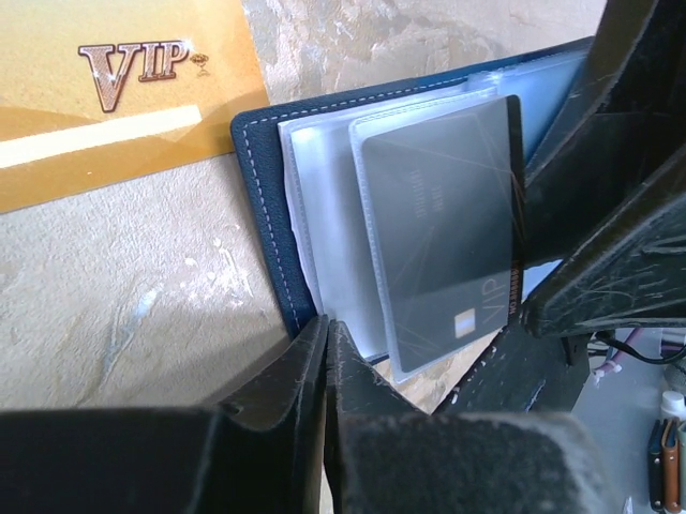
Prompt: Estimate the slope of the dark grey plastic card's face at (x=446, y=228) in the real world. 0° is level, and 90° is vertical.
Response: 30°

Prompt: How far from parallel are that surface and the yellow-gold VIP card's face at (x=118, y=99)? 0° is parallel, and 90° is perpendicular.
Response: 31°

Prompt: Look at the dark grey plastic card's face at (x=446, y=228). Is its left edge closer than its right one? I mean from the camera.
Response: yep

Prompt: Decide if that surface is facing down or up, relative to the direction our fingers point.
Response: up

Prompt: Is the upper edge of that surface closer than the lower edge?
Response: yep

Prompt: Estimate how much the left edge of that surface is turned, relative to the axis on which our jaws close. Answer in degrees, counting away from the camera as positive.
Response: -18

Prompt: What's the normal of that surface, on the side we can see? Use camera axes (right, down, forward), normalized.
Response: x=0.31, y=0.38, z=-0.87

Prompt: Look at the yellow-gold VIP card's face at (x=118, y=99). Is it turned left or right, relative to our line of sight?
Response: right

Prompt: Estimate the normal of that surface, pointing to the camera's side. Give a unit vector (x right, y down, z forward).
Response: x=0.69, y=0.04, z=-0.72

